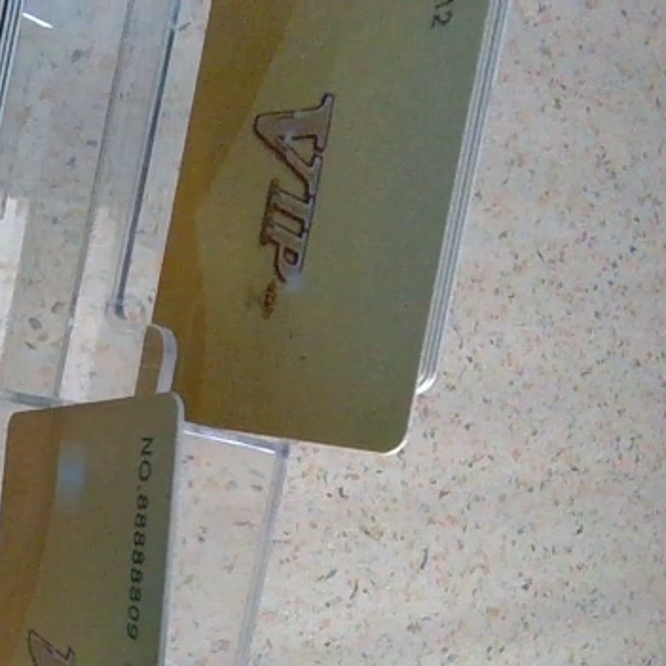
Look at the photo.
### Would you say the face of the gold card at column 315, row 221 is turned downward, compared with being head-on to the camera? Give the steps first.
Normal (right, down, forward): (-0.56, -0.21, -0.80)
Result: no

